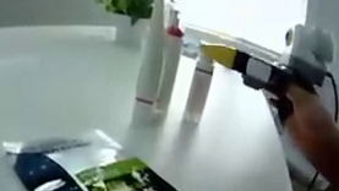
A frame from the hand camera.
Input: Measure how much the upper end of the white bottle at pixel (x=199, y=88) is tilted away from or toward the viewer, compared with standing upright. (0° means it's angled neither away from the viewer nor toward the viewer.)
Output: 2 degrees toward
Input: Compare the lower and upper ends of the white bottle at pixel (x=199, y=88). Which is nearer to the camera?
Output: upper
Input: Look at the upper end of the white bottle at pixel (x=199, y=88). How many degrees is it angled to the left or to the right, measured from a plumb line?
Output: 1 degree left
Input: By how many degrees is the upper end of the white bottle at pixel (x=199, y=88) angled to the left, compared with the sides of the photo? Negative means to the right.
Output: -14
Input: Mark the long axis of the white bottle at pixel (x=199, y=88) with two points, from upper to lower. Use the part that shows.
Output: (x=207, y=54) and (x=190, y=121)
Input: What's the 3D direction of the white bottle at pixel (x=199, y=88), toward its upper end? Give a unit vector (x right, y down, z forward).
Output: [0.23, -0.92, -0.30]
